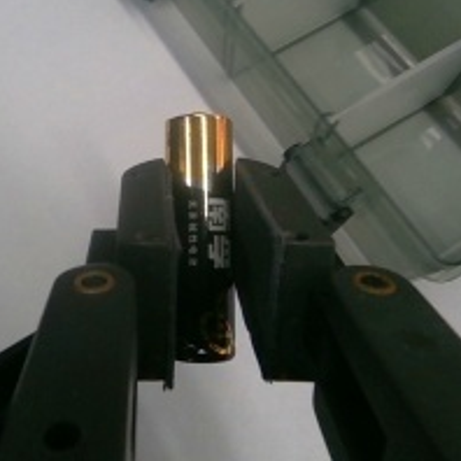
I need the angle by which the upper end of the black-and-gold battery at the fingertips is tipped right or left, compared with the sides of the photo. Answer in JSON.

{"direction": "left", "degrees": 2}

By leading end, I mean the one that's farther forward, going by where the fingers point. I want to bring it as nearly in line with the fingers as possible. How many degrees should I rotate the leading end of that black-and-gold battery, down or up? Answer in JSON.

{"turn": "down", "degrees": 59}

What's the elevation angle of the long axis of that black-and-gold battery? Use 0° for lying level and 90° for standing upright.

8 degrees

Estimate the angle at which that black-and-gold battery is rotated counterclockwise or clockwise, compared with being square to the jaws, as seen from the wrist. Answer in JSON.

{"direction": "counterclockwise", "degrees": 1}

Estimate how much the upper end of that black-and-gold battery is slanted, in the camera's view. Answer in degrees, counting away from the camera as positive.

7

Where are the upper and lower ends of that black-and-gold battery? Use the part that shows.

(199, 114) and (208, 362)

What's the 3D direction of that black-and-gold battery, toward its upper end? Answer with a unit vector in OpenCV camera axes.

[-0.04, -0.99, 0.12]

